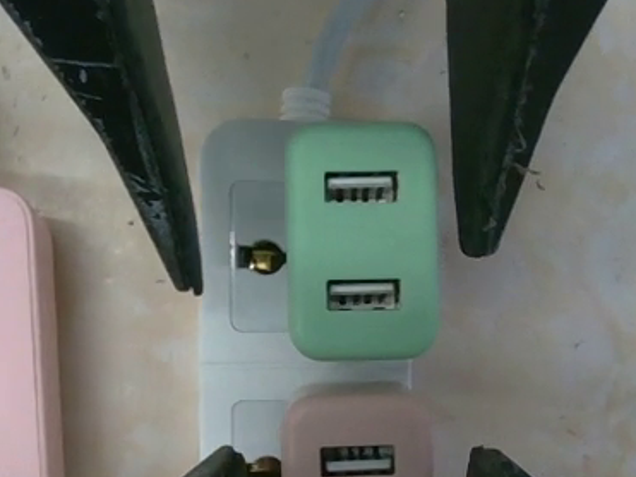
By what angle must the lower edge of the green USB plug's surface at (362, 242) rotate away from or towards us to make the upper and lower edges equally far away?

Turn it away from us by 6°.

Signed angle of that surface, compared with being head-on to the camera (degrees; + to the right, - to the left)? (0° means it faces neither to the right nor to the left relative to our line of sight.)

3

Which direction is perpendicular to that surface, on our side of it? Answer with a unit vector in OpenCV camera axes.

[0.00, -0.11, -0.99]

